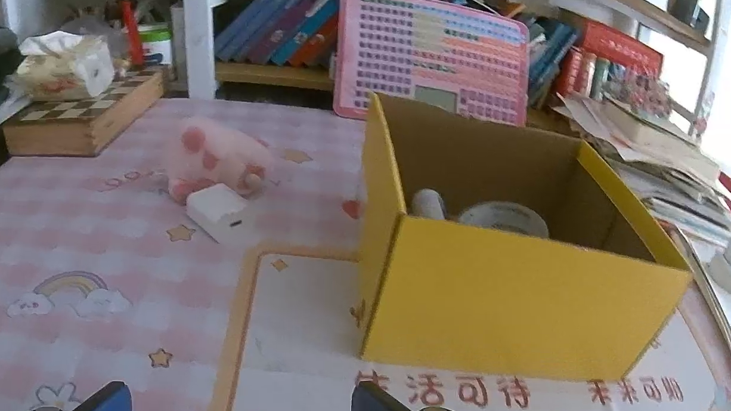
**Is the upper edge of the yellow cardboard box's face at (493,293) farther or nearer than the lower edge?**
nearer

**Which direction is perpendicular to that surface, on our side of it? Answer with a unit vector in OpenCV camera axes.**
(0.03, 0.53, -0.85)

